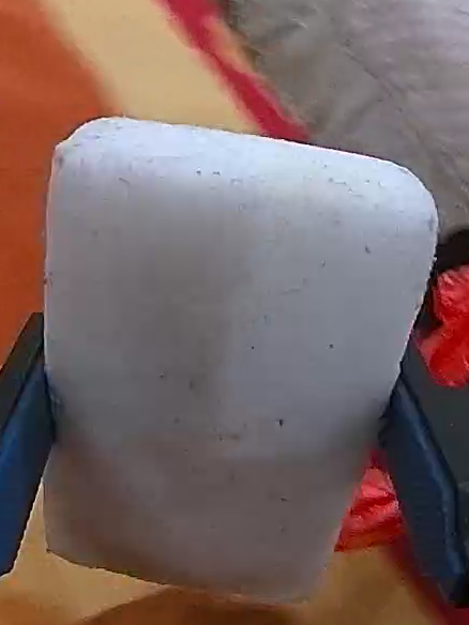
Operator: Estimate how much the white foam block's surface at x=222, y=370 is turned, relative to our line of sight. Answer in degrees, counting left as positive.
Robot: 4
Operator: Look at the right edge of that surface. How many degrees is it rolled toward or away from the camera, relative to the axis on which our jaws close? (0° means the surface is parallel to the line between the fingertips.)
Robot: 5° toward
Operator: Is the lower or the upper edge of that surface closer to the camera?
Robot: Upper
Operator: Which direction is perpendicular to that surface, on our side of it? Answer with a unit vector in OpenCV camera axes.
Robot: [-0.04, 0.45, -0.89]
